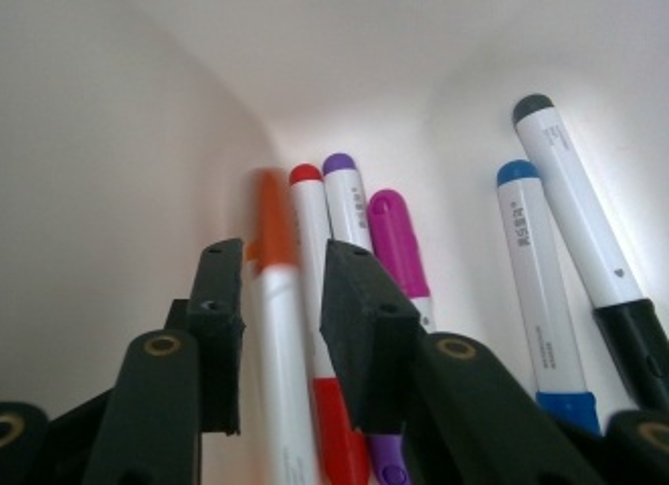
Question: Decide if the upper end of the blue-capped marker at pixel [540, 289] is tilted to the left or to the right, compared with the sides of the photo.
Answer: left

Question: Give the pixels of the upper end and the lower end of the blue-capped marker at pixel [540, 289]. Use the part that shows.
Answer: [512, 161] and [570, 432]

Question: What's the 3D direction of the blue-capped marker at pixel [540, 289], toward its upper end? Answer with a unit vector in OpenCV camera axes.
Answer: (-0.10, -0.97, 0.23)

